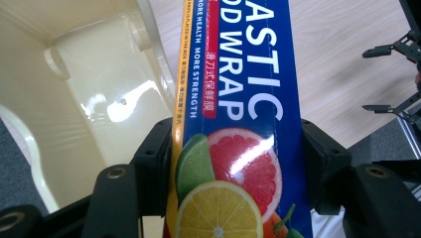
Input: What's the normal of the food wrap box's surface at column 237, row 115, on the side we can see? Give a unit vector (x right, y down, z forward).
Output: (0.10, -0.31, -0.94)
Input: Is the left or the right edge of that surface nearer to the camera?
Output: the left edge
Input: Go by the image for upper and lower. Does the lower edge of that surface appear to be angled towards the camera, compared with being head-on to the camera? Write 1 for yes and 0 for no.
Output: 1
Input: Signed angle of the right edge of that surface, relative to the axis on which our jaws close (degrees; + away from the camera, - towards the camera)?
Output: 6
